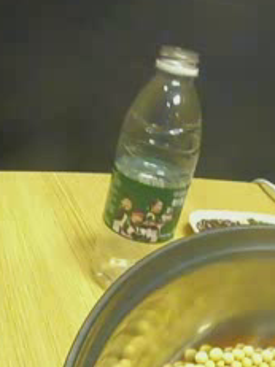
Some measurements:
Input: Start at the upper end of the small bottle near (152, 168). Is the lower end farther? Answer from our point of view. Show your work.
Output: Ends: lower (113, 287); upper (185, 49)
Axis, upper to lower (right, down, forward): (-0.26, 0.94, 0.22)
Result: yes
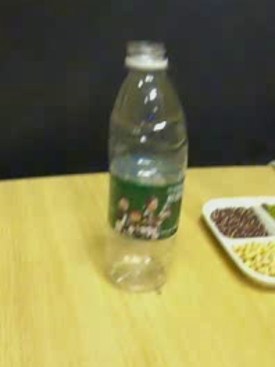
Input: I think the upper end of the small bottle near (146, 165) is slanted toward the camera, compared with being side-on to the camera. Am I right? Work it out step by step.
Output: Ends: upper (143, 41); lower (132, 290)
Axis, lower to upper (right, down, forward): (0.08, -0.96, -0.28)
Result: yes
